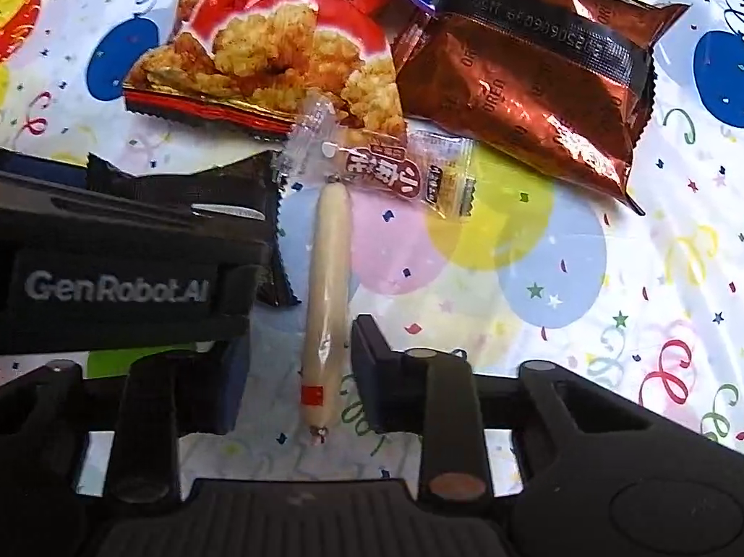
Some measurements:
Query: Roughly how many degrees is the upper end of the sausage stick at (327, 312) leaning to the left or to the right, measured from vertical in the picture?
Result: 5° right
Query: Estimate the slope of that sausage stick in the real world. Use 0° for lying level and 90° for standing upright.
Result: 3°
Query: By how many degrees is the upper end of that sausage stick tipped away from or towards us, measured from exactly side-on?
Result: 5° away
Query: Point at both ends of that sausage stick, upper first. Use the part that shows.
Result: (337, 182) and (315, 441)
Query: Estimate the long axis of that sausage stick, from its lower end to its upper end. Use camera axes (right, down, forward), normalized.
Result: (0.06, -0.99, 0.15)
